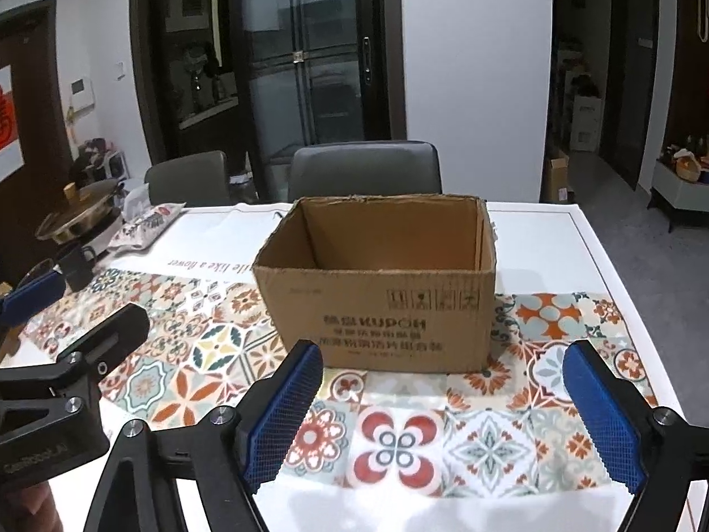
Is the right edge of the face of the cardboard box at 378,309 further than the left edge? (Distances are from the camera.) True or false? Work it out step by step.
Normal (right, down, forward): [-0.23, 0.62, -0.75]
Result: False.
